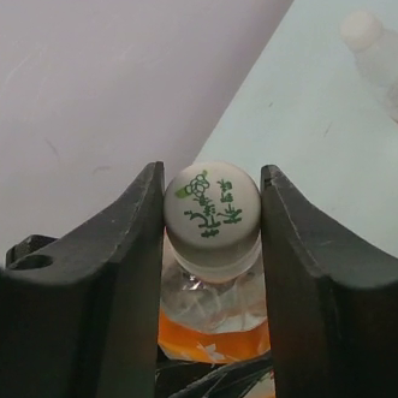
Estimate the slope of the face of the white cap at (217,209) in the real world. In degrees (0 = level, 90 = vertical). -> 49°
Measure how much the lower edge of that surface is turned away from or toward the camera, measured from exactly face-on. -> toward by 5°
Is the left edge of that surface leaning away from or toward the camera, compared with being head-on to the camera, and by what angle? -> away by 1°
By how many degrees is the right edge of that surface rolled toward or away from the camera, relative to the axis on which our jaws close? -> 0°
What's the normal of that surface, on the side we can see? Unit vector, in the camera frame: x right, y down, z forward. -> [-0.05, -0.10, -0.99]
